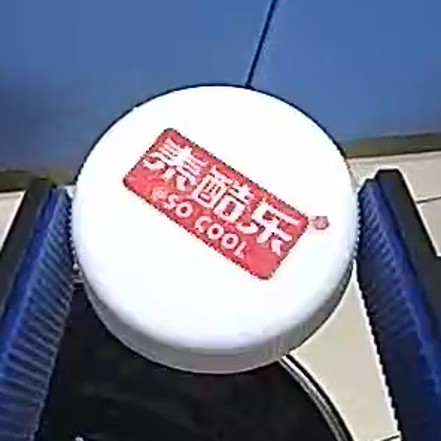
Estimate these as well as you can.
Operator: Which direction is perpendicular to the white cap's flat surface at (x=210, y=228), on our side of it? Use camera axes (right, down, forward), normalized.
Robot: x=0.02, y=-0.27, z=-0.96
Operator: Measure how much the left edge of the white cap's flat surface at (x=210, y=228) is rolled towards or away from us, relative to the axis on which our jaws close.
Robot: 0°
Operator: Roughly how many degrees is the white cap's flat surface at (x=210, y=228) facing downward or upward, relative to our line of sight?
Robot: upward by 15°
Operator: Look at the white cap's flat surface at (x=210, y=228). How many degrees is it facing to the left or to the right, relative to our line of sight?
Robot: to the right by 1°
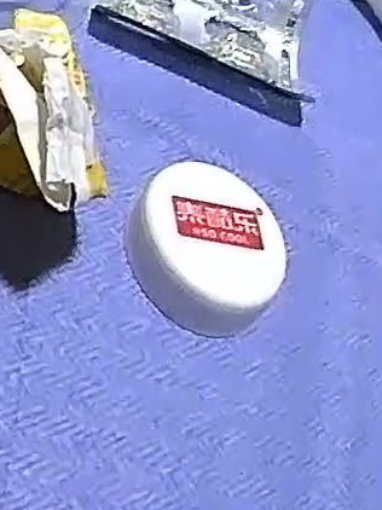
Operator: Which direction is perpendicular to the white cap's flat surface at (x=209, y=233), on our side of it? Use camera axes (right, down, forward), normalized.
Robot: x=0.47, y=-0.52, z=-0.71
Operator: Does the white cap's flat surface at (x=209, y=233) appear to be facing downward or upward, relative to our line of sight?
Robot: upward
